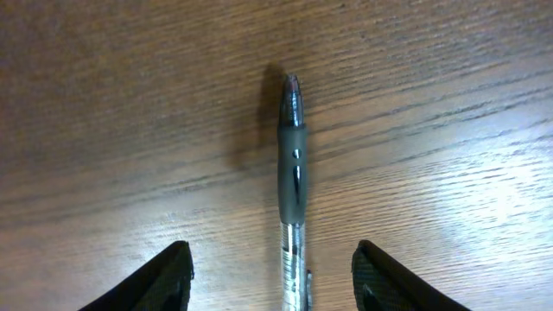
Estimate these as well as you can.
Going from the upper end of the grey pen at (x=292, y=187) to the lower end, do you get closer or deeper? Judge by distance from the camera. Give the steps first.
Ends: lower (x=294, y=310); upper (x=291, y=74)
Axis, upper to lower (right, down, forward): (0.03, 0.93, 0.36)
Result: Deeper.

